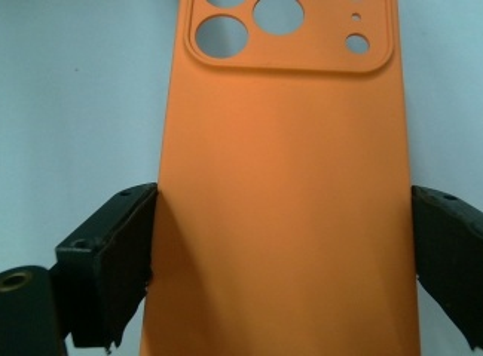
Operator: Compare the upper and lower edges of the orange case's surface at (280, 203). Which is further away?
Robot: Upper
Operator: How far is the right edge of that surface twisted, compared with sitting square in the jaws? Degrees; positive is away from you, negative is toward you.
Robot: -1
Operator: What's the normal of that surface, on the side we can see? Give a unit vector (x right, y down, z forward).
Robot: x=-0.04, y=-0.22, z=-0.97
